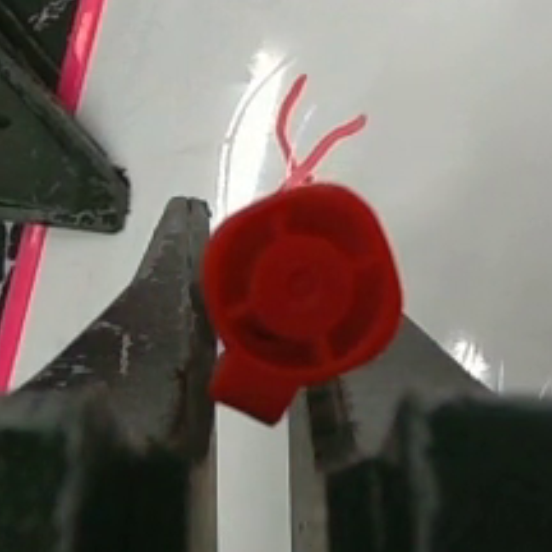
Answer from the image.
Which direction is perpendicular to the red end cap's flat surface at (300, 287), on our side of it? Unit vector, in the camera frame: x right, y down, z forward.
(0.00, 0.39, -0.92)
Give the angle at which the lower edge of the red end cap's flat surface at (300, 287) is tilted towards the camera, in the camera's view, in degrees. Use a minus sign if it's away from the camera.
-23
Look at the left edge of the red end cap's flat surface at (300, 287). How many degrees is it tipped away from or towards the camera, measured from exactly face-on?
1° towards the camera
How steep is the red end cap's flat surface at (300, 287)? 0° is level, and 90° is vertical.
47°
